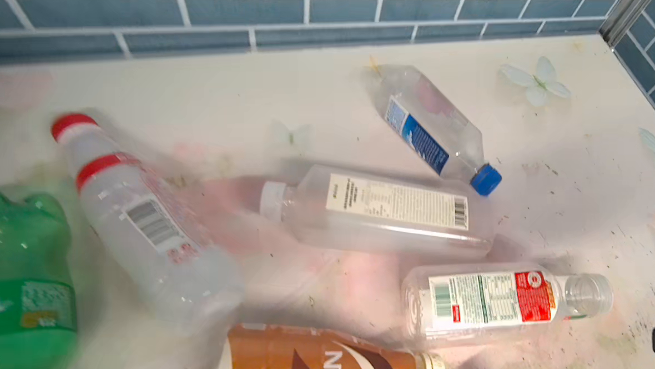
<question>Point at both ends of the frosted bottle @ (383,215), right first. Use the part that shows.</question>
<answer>(494,229) and (260,199)</answer>
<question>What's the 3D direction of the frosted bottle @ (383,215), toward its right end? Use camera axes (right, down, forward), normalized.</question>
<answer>[0.99, 0.13, -0.09]</answer>
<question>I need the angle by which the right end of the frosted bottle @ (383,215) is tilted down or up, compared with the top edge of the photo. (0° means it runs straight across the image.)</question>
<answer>7 degrees down</answer>
